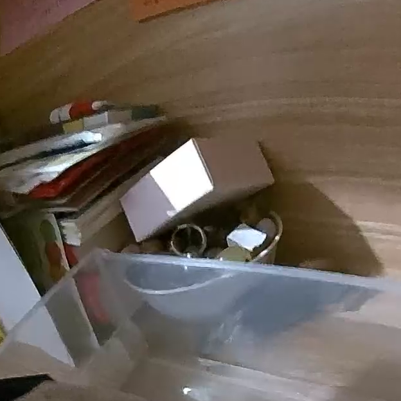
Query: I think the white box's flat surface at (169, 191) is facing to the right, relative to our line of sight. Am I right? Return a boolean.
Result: False
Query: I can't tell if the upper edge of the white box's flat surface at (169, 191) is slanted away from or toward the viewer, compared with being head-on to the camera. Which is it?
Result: Toward the viewer
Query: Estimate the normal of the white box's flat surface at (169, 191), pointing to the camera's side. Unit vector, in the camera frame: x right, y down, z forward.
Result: (-0.59, 0.16, -0.79)
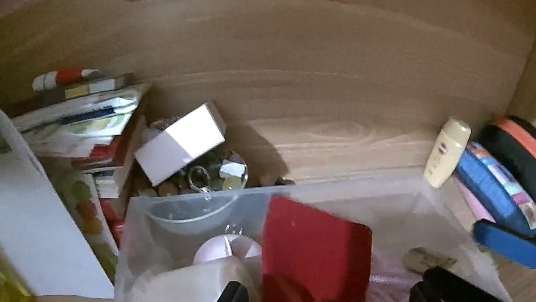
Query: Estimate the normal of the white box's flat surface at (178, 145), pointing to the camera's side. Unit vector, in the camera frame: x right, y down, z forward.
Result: (0.15, 0.28, -0.95)
